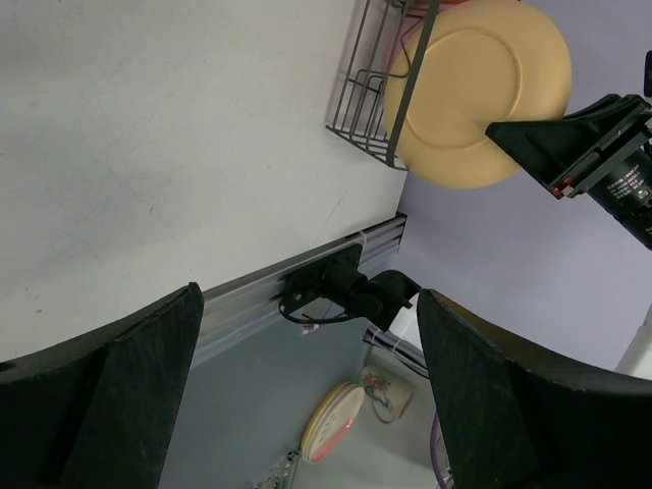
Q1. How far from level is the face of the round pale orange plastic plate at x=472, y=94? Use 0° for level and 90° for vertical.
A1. 86°.

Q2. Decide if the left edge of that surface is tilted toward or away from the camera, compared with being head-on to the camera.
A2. Away.

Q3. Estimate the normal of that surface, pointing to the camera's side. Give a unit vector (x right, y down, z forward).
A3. x=-0.52, y=0.19, z=-0.83

